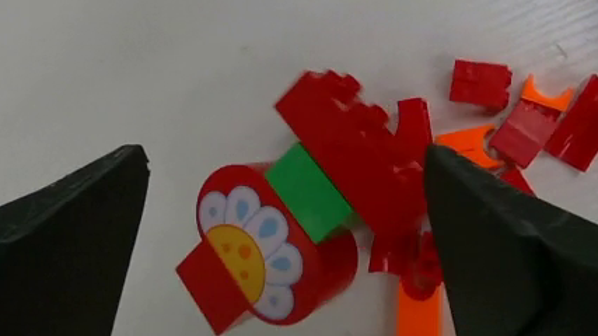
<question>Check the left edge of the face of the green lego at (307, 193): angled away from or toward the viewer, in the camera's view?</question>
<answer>Away from the viewer.</answer>
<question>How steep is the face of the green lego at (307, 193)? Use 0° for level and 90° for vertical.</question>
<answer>7 deg.</answer>
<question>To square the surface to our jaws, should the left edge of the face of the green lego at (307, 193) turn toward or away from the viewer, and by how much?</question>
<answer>Turn it 17 deg toward the viewer.</answer>
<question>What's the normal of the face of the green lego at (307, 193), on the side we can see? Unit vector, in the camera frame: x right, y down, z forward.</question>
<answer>(-0.31, -0.06, -0.95)</answer>
